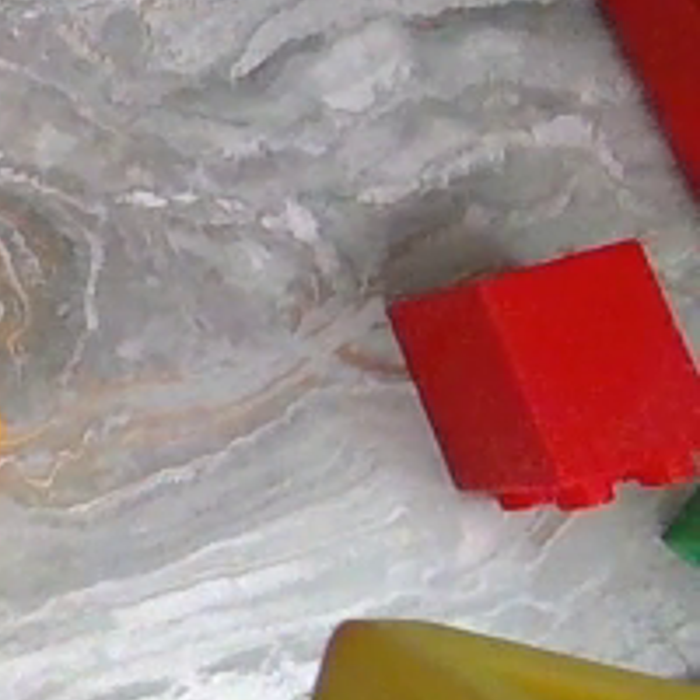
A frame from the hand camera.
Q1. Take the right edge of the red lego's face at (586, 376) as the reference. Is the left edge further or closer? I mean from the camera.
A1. closer

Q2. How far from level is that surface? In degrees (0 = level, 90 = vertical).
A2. 3 deg

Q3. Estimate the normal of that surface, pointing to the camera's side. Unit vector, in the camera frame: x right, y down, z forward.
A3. [0.42, -0.11, -0.90]

